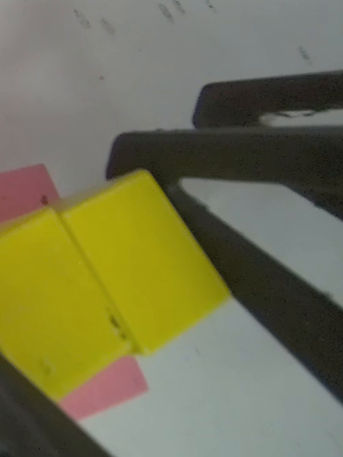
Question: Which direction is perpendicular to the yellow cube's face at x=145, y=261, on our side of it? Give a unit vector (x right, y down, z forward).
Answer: (0.75, -0.27, -0.61)

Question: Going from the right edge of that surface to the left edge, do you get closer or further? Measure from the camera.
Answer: closer

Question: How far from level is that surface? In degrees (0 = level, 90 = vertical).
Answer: 1°

